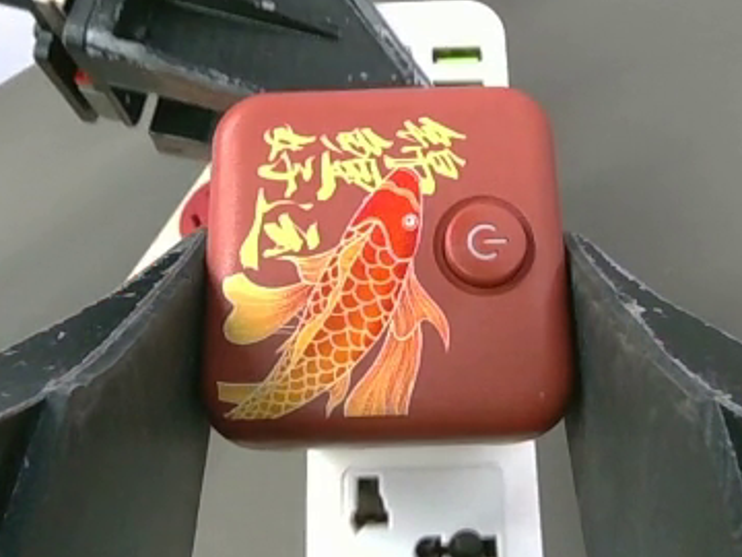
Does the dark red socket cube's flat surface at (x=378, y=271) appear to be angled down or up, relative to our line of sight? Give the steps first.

Normal (right, down, forward): (-0.03, -0.17, -0.98)
Result: Up.

